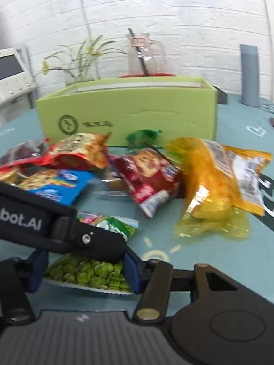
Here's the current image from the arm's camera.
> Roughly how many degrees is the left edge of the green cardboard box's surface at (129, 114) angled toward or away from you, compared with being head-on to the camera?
13° away from me
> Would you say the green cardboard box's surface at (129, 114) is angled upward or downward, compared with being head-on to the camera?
downward
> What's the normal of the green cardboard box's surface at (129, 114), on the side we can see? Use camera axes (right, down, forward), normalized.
[-0.21, 0.53, -0.82]
